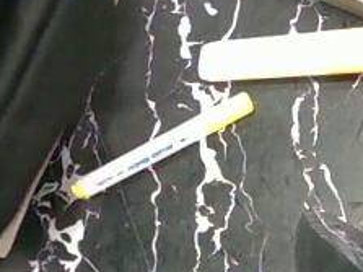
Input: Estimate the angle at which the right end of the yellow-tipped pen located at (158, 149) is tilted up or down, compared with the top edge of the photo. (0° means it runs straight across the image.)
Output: 28° up
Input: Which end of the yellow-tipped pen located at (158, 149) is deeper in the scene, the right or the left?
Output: left
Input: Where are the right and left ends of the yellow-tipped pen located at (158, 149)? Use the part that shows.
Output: (251, 99) and (64, 198)
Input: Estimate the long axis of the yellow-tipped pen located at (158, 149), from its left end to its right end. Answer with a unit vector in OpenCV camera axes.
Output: [0.85, -0.45, -0.28]
